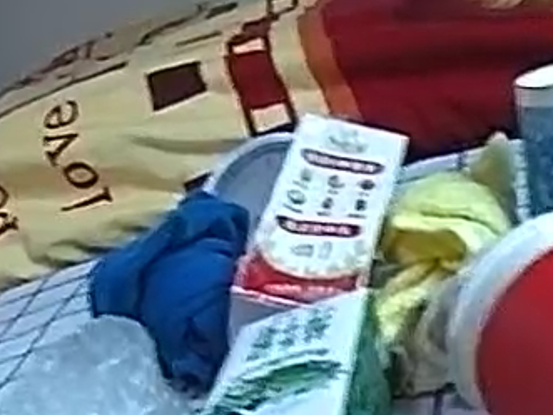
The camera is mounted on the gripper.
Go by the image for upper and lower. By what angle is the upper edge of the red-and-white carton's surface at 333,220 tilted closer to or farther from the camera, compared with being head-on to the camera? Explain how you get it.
Normal (right, down, forward): [-0.07, -0.71, -0.70]
Result: Farther by 44°.
